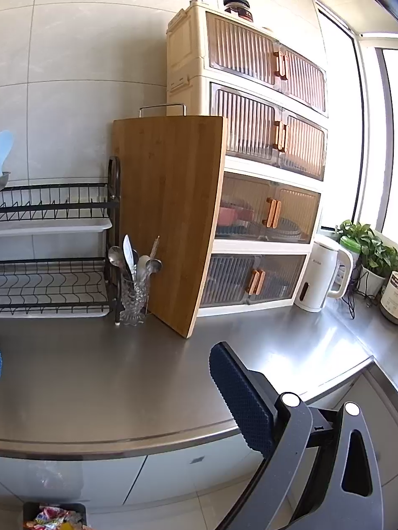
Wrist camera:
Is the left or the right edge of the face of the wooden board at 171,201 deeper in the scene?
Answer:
The left edge
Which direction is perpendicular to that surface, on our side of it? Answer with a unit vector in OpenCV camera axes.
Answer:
x=-0.61, y=0.21, z=-0.77
